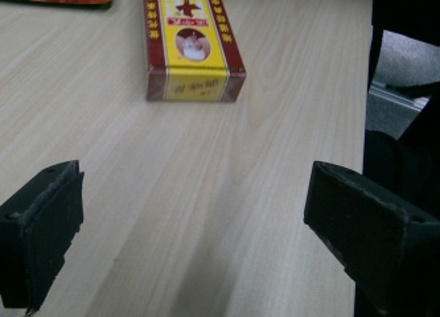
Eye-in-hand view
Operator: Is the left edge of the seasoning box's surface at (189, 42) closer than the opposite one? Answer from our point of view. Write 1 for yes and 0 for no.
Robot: 1
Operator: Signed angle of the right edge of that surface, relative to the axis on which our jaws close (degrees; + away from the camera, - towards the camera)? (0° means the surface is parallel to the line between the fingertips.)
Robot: 6
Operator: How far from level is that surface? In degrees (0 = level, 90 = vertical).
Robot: 1°
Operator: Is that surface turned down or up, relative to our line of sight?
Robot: Up
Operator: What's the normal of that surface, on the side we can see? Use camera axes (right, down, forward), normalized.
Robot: (0.26, -0.52, -0.82)
